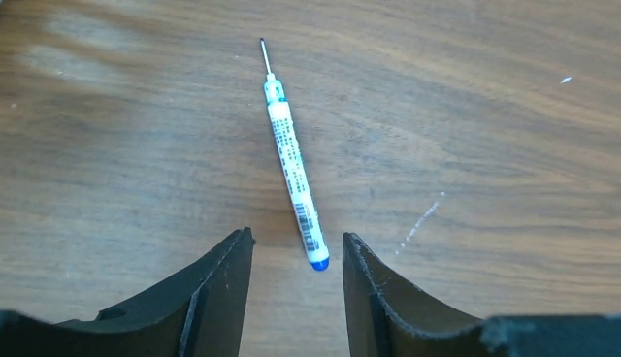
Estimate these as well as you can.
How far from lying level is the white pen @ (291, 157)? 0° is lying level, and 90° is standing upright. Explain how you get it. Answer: Ends: upper (260, 38); lower (320, 270)
Axis, lower to upper (right, down, forward): [-0.25, -0.97, -0.06]
Up: [0.09, 0.09, -0.99]
Result: 3°
